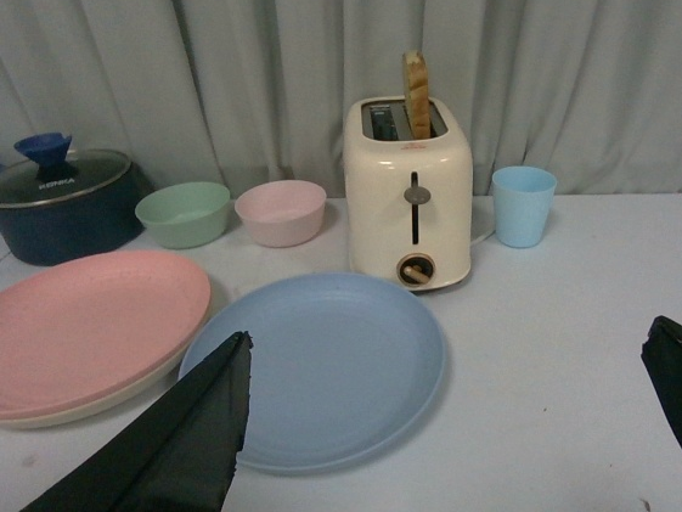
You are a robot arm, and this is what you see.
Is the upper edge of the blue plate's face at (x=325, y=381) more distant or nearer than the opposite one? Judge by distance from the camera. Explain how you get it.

Normal (right, down, forward): x=-0.10, y=-0.83, z=-0.56
Result: more distant

